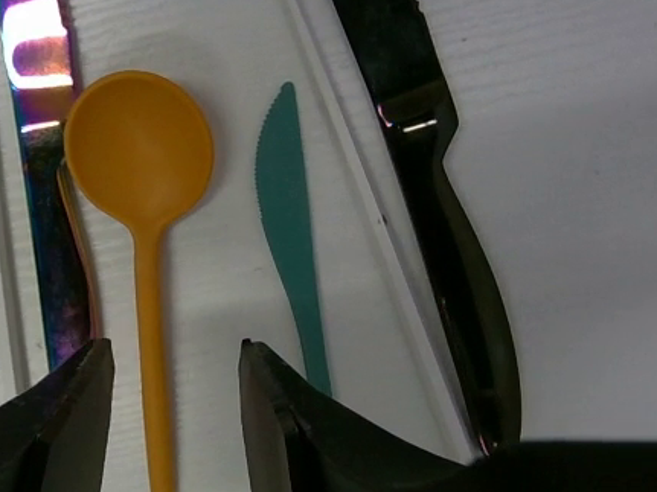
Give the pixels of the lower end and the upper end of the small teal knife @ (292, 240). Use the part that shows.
(319, 393) and (265, 87)
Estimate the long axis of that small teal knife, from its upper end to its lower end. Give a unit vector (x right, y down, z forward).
x=0.15, y=0.96, z=0.25
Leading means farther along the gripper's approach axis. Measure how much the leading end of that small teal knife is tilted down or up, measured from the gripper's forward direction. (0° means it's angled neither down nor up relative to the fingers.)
56 degrees up
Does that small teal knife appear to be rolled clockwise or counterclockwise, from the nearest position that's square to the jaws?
Counterclockwise
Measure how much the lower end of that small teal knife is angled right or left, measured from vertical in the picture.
10 degrees right
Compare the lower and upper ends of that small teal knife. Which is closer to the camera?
The upper end
